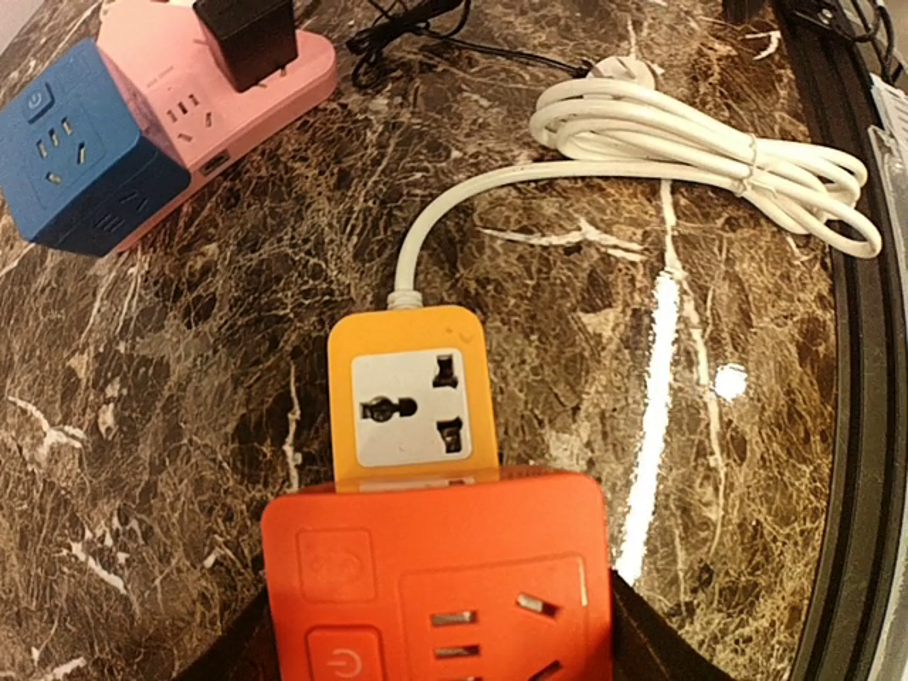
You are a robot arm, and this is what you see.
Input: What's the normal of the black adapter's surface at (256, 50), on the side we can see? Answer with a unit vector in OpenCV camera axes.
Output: [0.58, 0.80, 0.15]
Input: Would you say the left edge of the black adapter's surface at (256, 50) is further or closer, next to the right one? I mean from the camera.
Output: closer
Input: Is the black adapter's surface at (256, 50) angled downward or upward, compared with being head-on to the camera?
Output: downward
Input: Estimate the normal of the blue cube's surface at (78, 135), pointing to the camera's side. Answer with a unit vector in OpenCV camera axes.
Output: [0.20, 0.06, -0.98]
